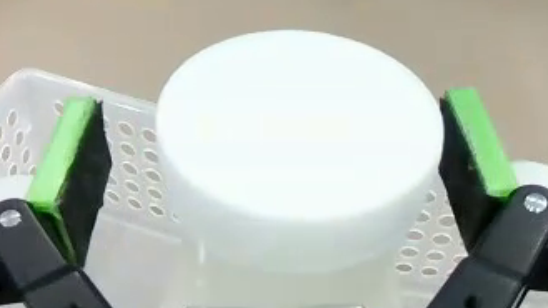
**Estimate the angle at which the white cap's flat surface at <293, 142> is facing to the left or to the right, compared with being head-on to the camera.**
1 degree right

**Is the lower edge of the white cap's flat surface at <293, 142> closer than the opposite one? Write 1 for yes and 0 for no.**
1

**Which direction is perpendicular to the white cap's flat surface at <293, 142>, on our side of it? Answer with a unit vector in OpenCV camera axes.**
[0.00, -0.72, -0.70]

